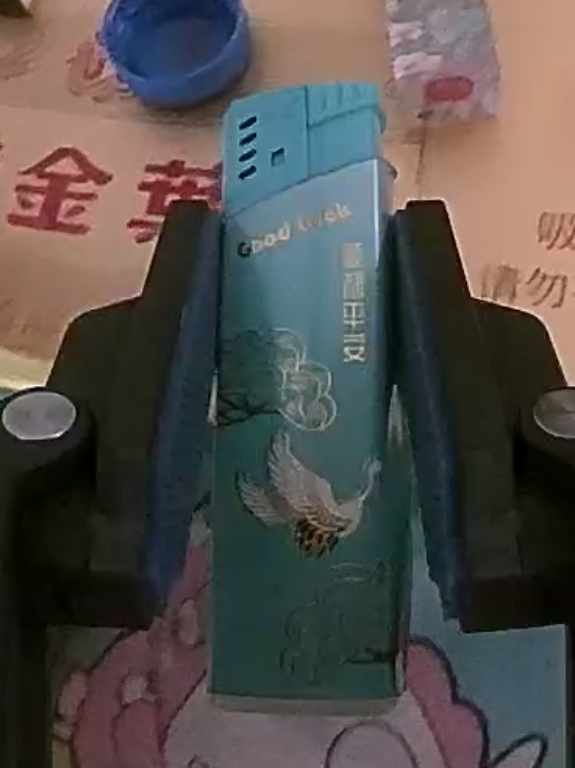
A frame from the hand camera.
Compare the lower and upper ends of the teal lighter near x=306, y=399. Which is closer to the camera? lower
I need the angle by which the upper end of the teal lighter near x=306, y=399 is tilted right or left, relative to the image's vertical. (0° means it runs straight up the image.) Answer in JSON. {"direction": "none", "degrees": 0}
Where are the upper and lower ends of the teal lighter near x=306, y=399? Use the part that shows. x=304, y=83 and x=309, y=709
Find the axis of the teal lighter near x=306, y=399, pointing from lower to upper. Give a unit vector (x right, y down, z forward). [0.00, -0.98, 0.17]
